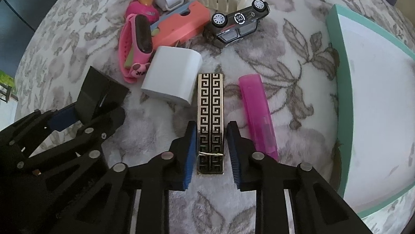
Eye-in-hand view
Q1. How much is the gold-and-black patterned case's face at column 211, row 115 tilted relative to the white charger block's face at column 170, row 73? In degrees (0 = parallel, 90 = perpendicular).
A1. 3 degrees

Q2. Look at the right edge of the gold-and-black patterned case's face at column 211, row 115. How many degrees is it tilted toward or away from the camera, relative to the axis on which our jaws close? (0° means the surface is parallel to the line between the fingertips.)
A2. Toward by 2 degrees

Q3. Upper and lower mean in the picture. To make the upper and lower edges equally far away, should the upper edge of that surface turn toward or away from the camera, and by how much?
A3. Turn it toward the camera by 10 degrees

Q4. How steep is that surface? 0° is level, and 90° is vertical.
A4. 4 degrees

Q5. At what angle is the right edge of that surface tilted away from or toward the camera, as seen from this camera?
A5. Toward by 1 degree

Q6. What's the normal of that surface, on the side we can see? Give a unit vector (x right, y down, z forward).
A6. [-0.05, -0.16, -0.99]

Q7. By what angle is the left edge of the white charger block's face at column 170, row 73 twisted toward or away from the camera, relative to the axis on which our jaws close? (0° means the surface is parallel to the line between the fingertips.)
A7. Away by 5 degrees

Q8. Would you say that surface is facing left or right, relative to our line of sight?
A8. Left

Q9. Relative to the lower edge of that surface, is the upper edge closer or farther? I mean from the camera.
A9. Farther

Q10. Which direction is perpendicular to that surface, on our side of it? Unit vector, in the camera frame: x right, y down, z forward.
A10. [-0.10, -0.15, -0.98]

